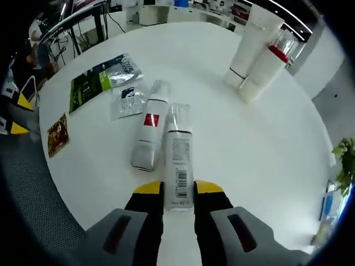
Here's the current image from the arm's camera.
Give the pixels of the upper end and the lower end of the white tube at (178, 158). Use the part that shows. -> (180, 103) and (177, 211)
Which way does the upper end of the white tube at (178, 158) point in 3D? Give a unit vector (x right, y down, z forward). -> x=0.03, y=-0.89, z=0.46
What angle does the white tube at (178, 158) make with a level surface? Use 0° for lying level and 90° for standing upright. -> 3°
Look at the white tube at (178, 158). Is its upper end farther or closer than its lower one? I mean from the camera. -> Farther
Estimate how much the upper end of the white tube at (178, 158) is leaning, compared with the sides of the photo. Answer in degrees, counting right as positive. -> 1
